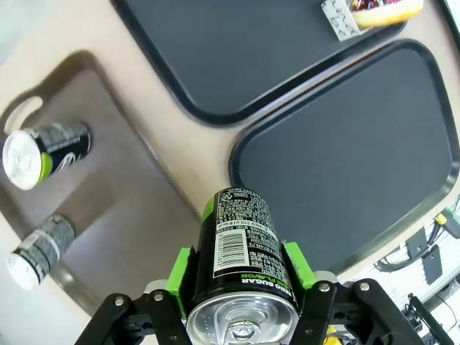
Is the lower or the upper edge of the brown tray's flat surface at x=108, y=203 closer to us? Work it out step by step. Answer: Normal (right, down, forward): x=0.04, y=0.31, z=-0.95
Result: the upper edge
